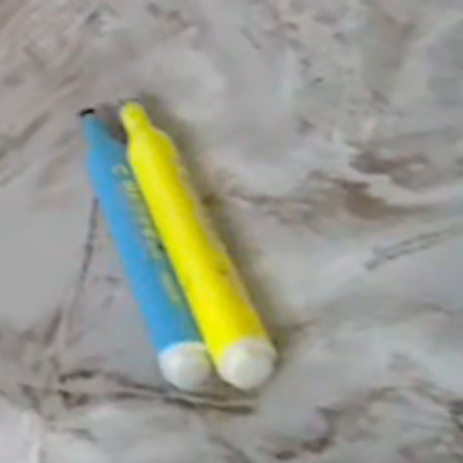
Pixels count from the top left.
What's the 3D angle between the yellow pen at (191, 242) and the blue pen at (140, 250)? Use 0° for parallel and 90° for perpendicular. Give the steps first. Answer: Ends: upper (126, 103); lower (259, 387)
Axis, lower to upper (right, down, forward): [-0.32, -0.62, 0.71]
Other ends: upper (85, 111); lower (196, 393)
Other axis, lower to upper: [-0.30, -0.64, 0.71]
Result: 1 deg
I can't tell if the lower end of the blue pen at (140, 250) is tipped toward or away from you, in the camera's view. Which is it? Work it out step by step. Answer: Ends: lower (196, 393); upper (85, 111)
Axis, upper to lower (right, down, forward): [0.30, 0.64, -0.71]
Result: Toward me
